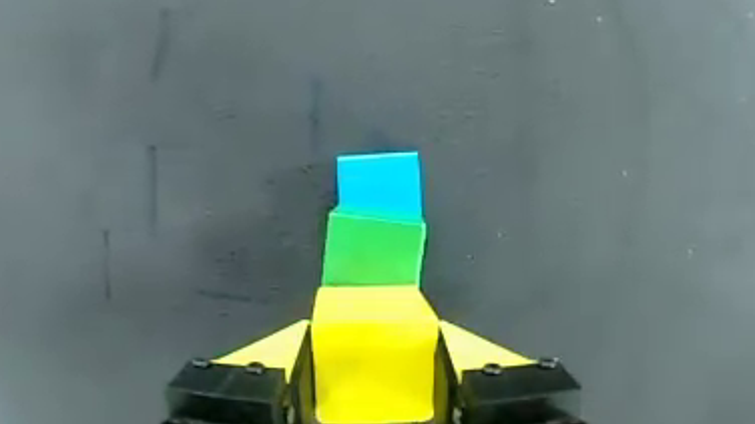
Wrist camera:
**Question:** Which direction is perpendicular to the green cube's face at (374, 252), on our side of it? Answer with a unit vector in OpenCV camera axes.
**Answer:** x=-0.01, y=0.14, z=-0.99

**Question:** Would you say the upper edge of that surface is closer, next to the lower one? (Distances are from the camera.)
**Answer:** yes

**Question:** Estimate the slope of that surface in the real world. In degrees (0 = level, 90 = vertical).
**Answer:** 4°

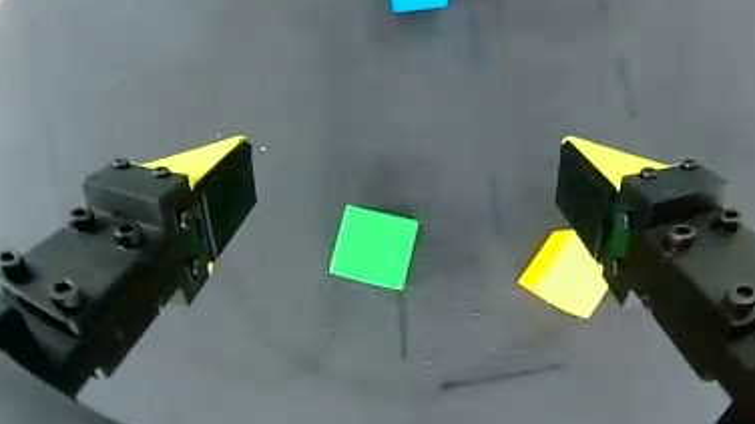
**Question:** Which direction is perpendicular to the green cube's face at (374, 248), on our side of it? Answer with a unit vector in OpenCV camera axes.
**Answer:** x=-0.09, y=-0.07, z=-0.99

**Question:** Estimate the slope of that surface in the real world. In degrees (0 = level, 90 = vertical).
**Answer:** 1°

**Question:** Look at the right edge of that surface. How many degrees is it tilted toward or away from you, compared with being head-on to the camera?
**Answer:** 6° toward me

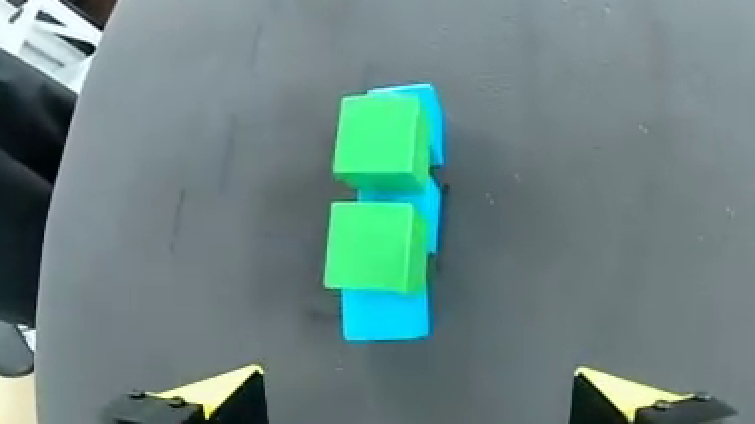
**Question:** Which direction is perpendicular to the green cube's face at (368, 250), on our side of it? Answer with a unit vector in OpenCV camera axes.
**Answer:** x=-0.28, y=-0.23, z=-0.93

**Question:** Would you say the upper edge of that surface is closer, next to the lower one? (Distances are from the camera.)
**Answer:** no

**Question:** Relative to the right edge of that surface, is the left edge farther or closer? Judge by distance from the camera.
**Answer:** farther

